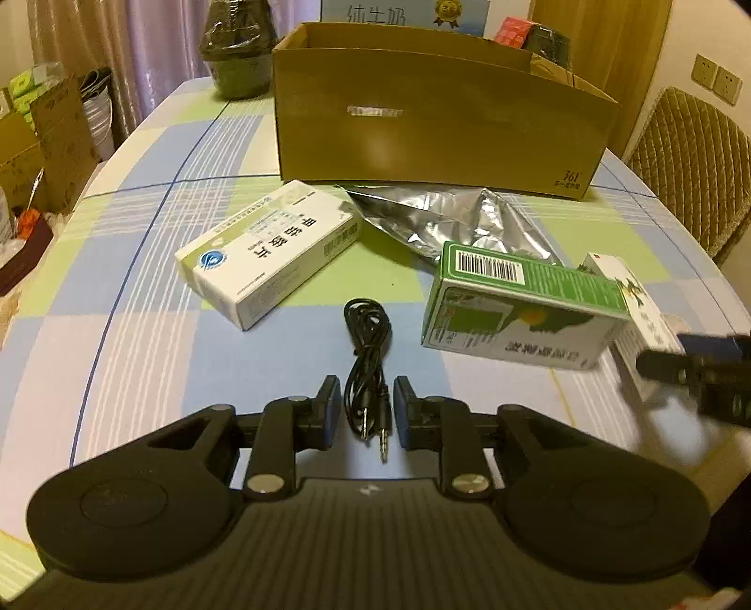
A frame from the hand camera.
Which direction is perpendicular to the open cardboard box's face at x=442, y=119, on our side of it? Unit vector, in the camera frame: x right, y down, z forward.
[0.08, 0.79, -0.60]

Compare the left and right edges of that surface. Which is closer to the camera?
left

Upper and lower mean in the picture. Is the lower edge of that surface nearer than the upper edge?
no

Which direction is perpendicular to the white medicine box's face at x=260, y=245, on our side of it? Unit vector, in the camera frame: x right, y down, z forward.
[0.09, -0.65, -0.76]

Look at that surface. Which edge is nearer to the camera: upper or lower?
lower

